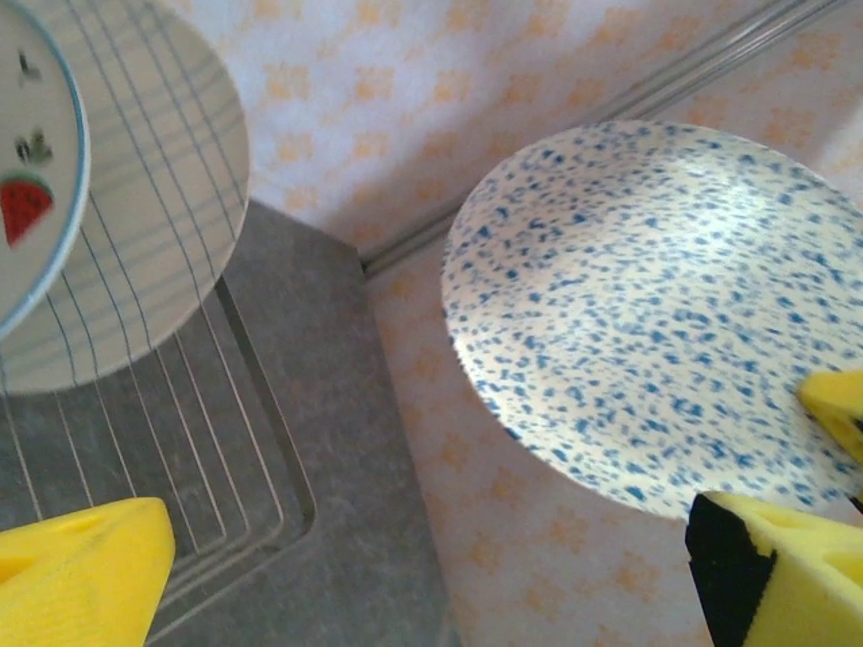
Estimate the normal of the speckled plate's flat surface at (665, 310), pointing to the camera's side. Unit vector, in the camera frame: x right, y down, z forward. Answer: [-0.06, -0.46, -0.89]
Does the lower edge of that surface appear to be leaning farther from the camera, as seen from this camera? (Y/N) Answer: N
